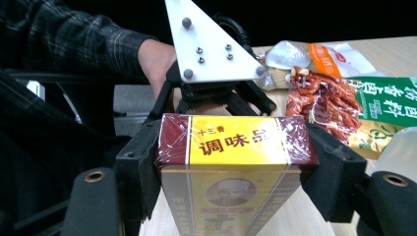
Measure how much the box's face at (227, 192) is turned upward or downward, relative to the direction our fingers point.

Down by 30°

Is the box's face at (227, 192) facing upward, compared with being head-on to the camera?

No

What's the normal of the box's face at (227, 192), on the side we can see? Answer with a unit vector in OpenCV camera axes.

(0.04, 0.74, -0.67)

